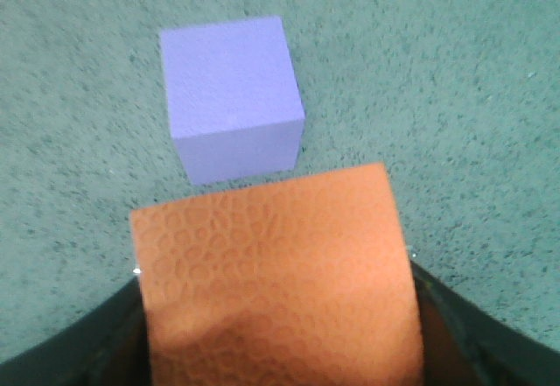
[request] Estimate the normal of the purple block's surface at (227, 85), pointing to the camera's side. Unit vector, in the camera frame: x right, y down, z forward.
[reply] x=0.04, y=-0.37, z=-0.93
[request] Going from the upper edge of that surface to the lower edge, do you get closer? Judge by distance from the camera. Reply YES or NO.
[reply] YES
